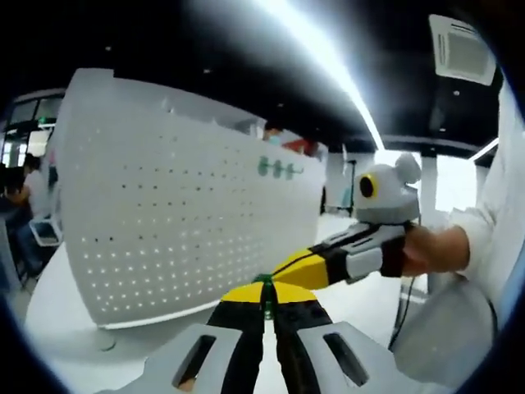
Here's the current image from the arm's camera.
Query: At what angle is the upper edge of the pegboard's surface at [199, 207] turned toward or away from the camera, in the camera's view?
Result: toward by 10 degrees
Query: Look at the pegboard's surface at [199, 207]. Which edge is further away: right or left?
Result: right
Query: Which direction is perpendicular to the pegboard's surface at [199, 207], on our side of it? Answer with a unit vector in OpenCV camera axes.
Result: x=0.71, y=0.11, z=-0.69
